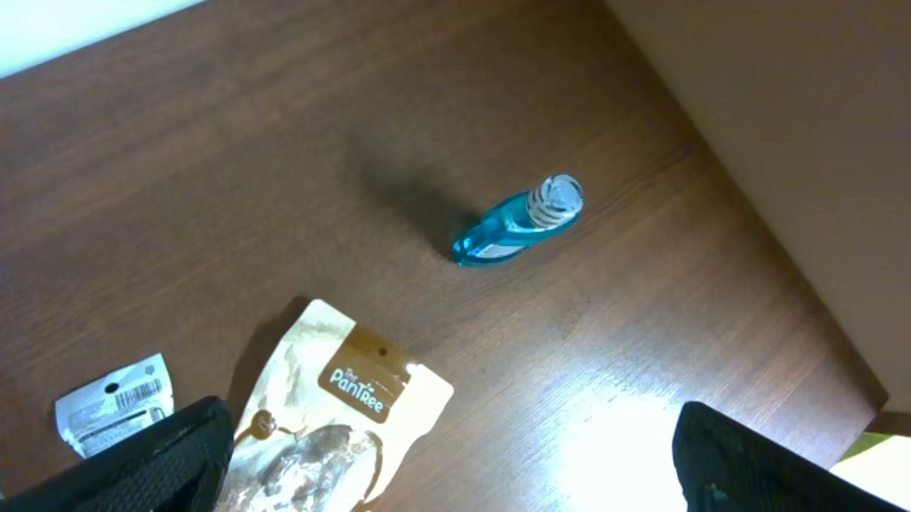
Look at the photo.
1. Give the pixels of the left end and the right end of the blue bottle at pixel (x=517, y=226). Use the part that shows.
(x=454, y=260) and (x=583, y=190)
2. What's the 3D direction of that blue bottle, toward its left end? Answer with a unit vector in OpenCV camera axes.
x=-0.41, y=0.23, z=0.88
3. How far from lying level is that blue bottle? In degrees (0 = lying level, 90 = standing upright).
79°
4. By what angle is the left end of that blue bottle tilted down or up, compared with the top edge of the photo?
29° down
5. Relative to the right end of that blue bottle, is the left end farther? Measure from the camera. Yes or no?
Yes
